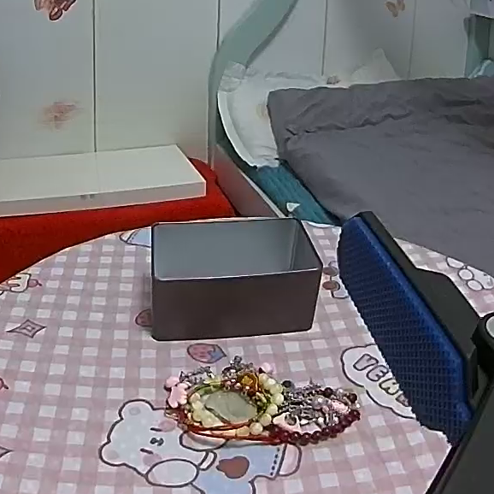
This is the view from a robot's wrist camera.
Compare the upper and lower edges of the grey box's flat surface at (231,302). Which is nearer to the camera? upper
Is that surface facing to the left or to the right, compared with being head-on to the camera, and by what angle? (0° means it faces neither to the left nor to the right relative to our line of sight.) 10 deg right
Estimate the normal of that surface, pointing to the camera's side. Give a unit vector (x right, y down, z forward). [0.17, 0.53, -0.83]
